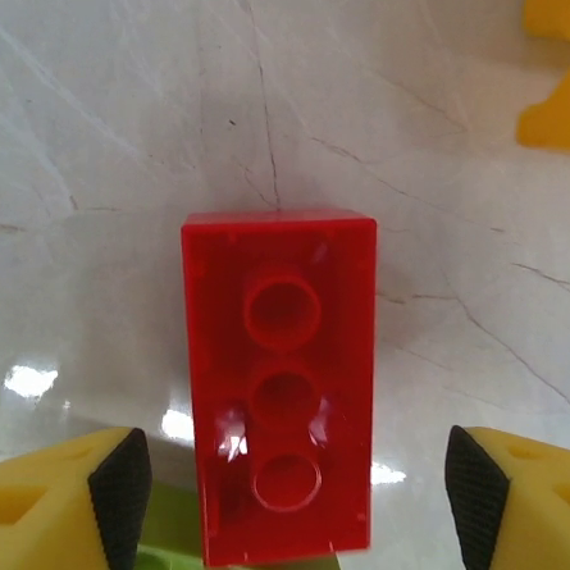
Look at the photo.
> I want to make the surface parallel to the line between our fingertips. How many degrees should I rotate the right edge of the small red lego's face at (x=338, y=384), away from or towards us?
turn it towards us by 8 deg
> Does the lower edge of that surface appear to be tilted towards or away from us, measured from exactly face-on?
away
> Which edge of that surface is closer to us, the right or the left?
left
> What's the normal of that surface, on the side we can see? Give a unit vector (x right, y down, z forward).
(0.13, 0.27, -0.96)
